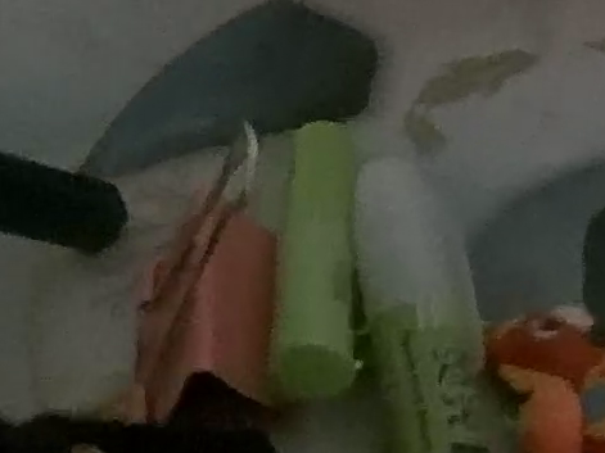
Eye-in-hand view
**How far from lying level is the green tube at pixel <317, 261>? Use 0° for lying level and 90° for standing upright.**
9°

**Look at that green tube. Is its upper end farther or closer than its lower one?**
farther

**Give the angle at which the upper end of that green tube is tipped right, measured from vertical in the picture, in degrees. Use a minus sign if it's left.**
3

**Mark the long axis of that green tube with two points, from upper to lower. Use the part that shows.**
<326, 122> and <311, 400>

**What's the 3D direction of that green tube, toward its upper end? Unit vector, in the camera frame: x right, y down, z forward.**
(0.05, -0.62, 0.78)

